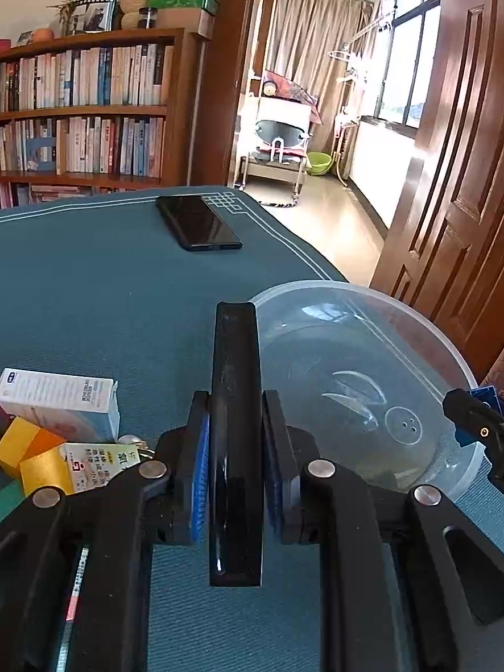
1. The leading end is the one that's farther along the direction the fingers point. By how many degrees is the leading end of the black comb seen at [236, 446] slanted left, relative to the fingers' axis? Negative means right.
0
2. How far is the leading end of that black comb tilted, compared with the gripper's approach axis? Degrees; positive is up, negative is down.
31
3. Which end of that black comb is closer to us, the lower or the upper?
The lower end
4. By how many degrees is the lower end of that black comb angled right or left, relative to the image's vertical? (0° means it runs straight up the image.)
Right by 1 deg
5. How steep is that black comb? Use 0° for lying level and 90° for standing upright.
7 deg
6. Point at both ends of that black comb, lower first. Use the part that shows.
[238, 587] and [234, 302]
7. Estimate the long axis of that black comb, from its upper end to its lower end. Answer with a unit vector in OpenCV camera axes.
[0.04, 0.77, -0.64]
